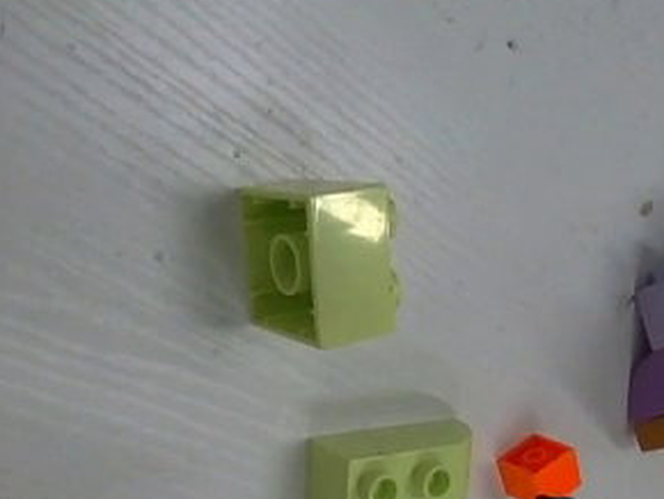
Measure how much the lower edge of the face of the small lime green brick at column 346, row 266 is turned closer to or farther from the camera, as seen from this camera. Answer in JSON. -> {"direction": "farther", "degrees": 8}
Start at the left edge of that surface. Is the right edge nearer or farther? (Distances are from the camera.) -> Farther.
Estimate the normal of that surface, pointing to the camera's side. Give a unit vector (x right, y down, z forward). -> x=0.53, y=0.10, z=-0.84
